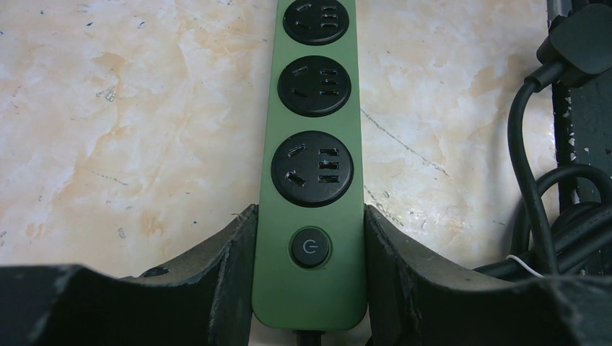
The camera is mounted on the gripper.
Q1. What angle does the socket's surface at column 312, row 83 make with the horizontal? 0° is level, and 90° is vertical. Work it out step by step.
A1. Normal (right, down, forward): [-0.03, -0.38, -0.92]
Up: [0.01, -0.37, -0.93]
Result: 2 degrees

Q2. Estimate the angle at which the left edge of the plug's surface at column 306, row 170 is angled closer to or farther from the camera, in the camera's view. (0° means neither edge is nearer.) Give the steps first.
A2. Normal (right, down, forward): [0.00, -0.39, -0.92]
Result: 0 degrees

